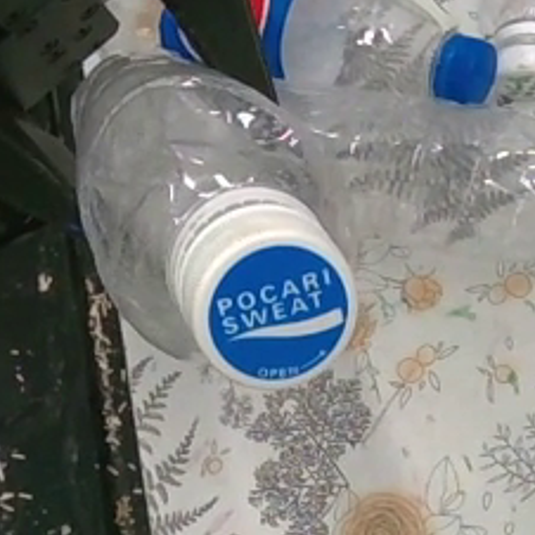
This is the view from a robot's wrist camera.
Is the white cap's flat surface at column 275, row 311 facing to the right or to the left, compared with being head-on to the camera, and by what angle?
right by 10 deg
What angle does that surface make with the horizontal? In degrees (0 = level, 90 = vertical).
55 deg
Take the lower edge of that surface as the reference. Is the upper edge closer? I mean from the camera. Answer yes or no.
yes
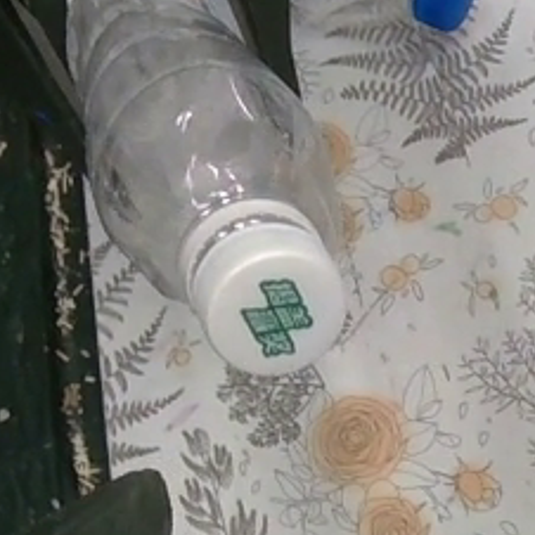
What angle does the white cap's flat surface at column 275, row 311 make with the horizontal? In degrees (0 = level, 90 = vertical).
60 deg
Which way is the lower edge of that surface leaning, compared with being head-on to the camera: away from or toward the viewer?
away
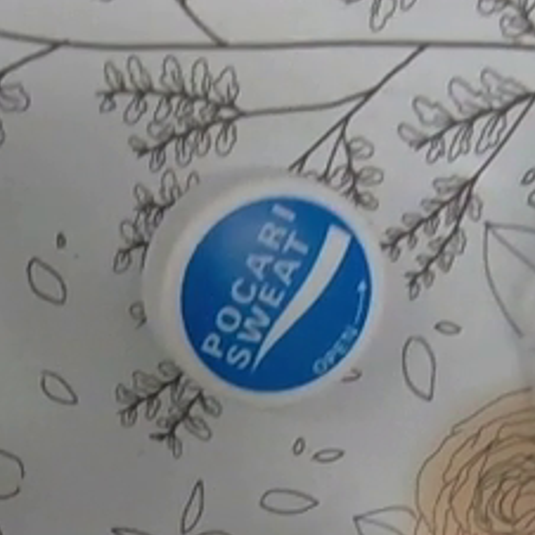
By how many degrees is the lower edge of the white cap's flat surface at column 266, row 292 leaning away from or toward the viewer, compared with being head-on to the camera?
away by 8 deg
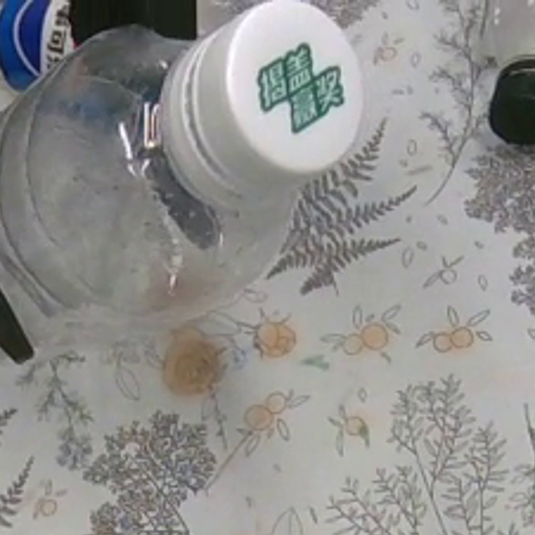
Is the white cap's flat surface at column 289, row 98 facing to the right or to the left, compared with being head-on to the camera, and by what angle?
right by 30 deg
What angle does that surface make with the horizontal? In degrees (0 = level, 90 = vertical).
48 deg
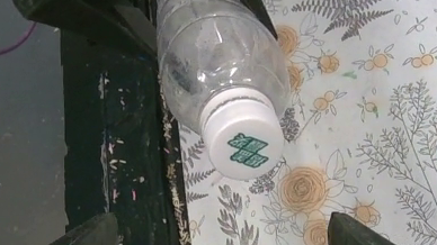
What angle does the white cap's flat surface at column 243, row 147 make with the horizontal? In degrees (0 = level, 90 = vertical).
59 deg
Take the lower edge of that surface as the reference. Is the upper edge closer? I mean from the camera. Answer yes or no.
yes
